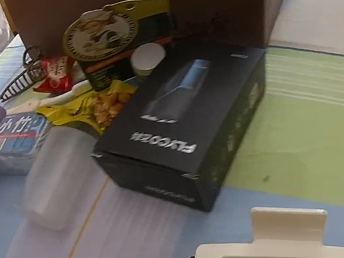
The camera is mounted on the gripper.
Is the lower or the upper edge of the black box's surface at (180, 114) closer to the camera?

lower

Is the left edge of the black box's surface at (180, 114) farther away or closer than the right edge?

farther away

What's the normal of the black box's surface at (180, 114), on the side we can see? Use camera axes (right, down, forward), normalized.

x=-0.24, y=-0.68, z=-0.69

